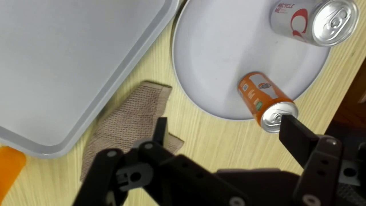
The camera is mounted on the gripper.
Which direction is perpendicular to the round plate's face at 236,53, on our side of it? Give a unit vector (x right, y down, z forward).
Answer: x=0.09, y=0.47, z=-0.88
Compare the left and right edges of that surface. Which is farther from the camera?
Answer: Right
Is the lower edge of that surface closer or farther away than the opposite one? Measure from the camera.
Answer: Farther away
